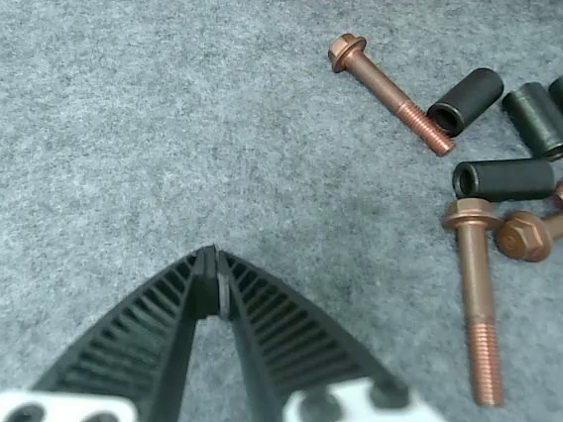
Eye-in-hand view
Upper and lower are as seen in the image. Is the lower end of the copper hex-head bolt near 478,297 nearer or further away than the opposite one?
nearer
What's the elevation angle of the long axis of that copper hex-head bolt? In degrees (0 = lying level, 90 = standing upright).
4°
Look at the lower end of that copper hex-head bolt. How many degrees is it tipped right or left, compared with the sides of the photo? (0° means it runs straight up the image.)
6° right
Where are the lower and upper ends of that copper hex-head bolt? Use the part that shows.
489,406 and 467,198
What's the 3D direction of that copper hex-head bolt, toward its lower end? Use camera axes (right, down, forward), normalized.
(-0.07, 0.93, -0.37)
